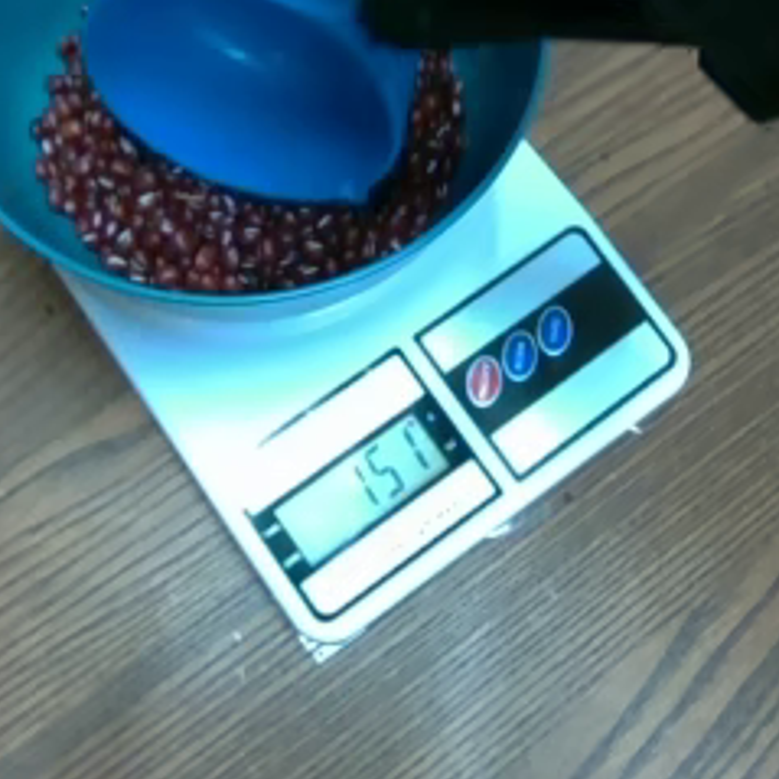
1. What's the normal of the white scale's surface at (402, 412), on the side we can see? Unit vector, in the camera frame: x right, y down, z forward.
[0.11, -0.17, -0.98]
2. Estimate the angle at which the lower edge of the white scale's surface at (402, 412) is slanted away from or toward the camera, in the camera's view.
9 degrees toward.
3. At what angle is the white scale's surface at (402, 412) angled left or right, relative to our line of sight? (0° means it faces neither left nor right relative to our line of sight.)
7 degrees right.
